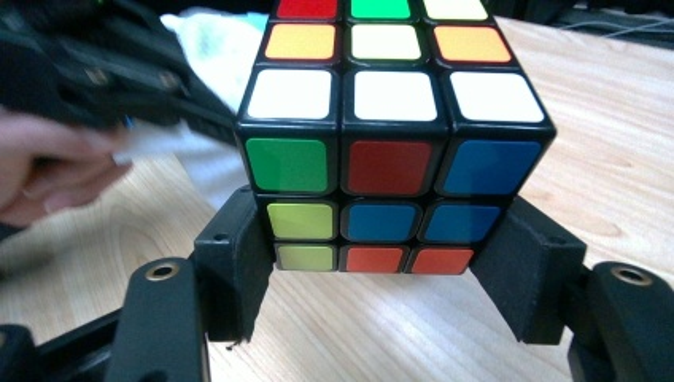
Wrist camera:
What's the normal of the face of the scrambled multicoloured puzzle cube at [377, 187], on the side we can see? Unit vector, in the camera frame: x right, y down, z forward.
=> x=-0.01, y=0.77, z=-0.63
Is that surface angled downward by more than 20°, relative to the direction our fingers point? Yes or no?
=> yes
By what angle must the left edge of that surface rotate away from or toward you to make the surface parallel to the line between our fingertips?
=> 0°
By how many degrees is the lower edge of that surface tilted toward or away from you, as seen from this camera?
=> 50° away
